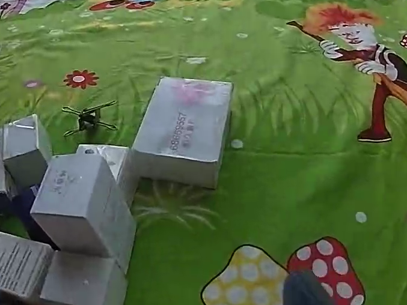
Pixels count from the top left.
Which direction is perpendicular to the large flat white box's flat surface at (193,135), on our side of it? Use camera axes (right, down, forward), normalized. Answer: (-0.02, -0.61, -0.79)
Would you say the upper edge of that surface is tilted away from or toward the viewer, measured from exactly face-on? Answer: Away
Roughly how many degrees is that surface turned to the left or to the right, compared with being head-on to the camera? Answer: 4 degrees left
